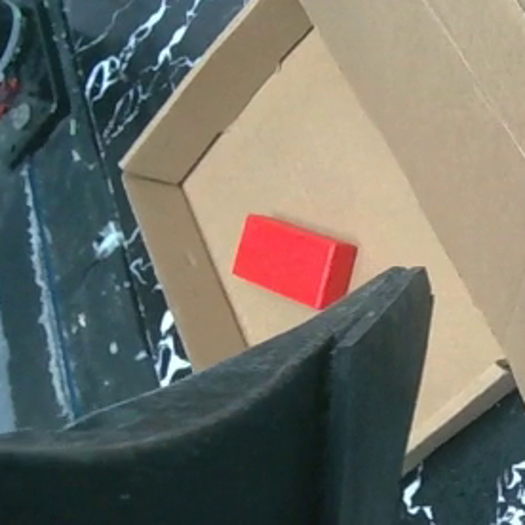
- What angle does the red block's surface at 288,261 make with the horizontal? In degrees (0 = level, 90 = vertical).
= 6 degrees
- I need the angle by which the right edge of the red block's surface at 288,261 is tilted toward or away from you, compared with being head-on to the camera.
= 52 degrees toward me
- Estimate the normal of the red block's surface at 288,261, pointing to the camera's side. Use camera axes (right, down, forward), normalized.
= [-0.81, -0.06, -0.59]
